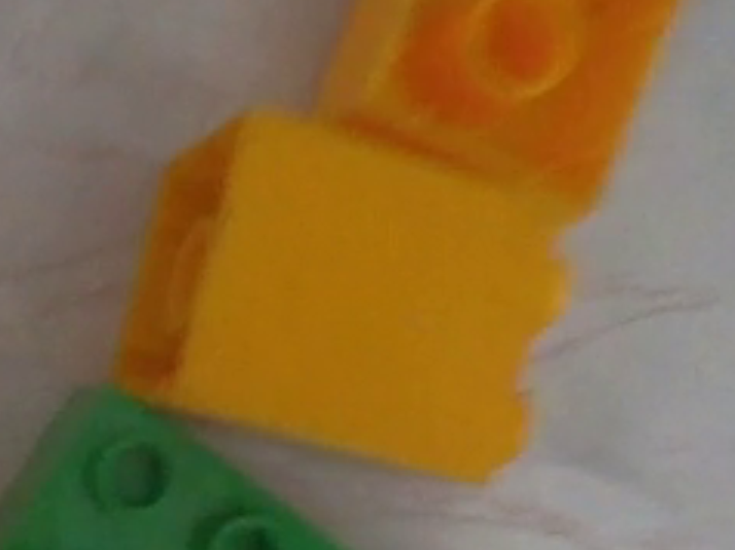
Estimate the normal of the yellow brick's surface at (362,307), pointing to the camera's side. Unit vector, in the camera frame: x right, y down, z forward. x=0.42, y=-0.08, z=-0.91
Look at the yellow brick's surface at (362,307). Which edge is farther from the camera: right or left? right
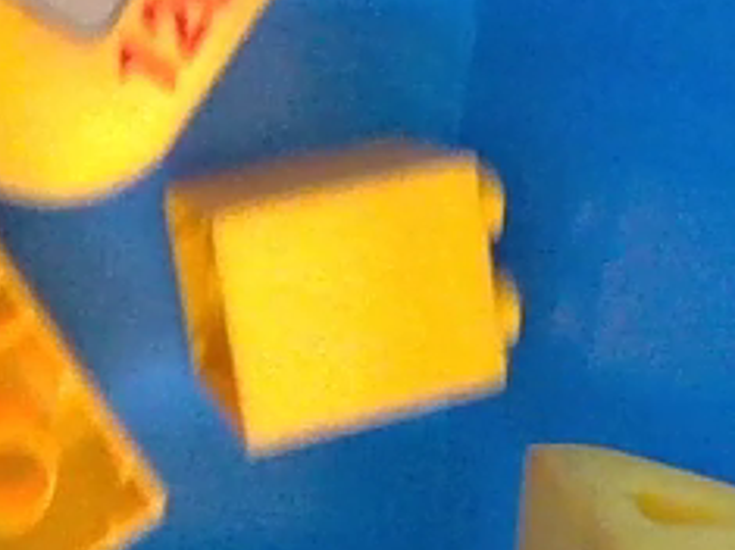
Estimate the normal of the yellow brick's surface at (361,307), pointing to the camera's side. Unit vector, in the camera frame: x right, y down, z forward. x=0.35, y=0.17, z=-0.92
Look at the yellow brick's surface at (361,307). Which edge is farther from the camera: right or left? right
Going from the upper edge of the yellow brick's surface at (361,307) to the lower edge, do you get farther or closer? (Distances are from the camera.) farther
